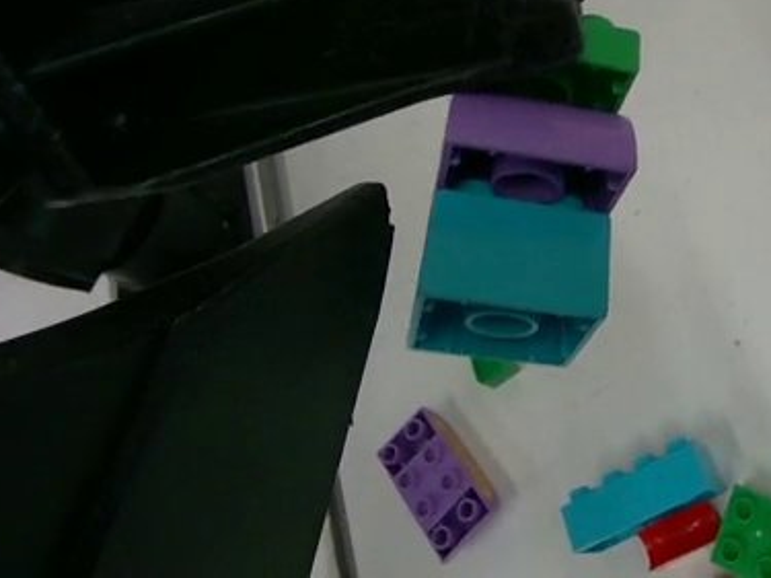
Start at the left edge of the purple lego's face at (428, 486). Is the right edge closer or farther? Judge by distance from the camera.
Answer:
closer
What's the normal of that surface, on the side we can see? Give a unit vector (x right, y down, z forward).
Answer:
(-0.51, -0.30, -0.81)
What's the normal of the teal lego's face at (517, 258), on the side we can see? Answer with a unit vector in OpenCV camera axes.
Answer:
(-0.03, -0.24, -0.97)
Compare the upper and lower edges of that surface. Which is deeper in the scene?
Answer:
the upper edge
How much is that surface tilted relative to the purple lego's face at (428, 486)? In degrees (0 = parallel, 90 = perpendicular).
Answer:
29 deg
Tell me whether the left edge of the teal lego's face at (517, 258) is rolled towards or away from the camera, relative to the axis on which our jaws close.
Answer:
towards the camera
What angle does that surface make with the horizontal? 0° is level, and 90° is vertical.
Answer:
32 deg
